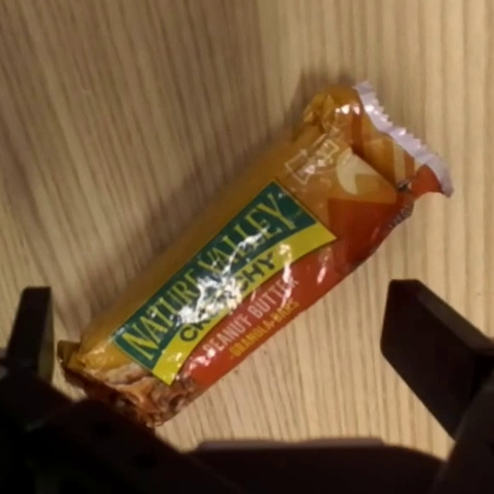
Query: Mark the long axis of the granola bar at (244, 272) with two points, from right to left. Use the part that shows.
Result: (409, 123) and (92, 409)
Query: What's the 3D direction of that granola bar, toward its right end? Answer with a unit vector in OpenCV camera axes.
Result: x=0.72, y=-0.68, z=-0.13
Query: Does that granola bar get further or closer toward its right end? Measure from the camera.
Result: Closer
